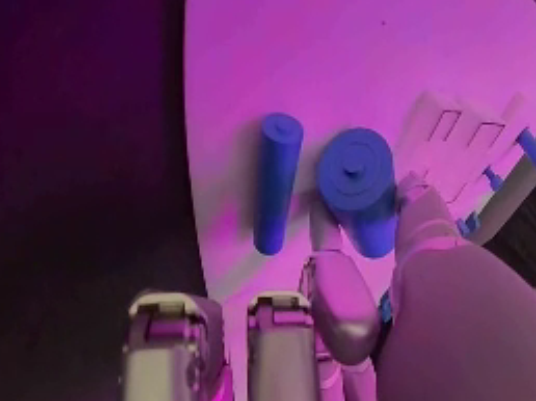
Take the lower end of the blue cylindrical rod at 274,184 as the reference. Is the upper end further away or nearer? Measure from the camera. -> nearer
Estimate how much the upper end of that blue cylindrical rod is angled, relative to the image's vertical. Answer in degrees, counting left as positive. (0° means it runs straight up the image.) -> -8
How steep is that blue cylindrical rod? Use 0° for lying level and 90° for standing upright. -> 1°
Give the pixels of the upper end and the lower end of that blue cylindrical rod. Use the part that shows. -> 286,114 and 266,255
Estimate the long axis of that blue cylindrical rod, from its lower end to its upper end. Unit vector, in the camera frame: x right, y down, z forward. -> [0.10, -0.71, -0.70]
